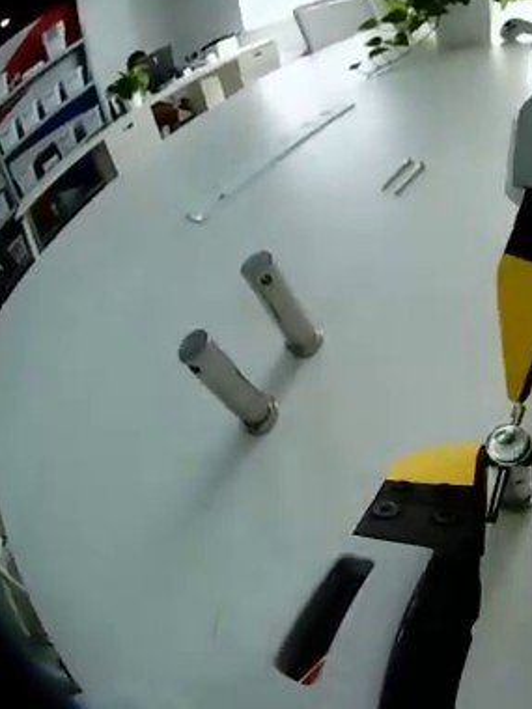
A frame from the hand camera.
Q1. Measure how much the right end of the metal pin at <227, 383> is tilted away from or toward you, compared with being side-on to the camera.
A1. 40 degrees away

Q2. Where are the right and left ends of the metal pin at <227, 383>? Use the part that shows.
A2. <273, 425> and <184, 338>

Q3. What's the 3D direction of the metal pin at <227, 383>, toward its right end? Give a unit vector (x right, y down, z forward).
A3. [0.50, 0.57, 0.65]

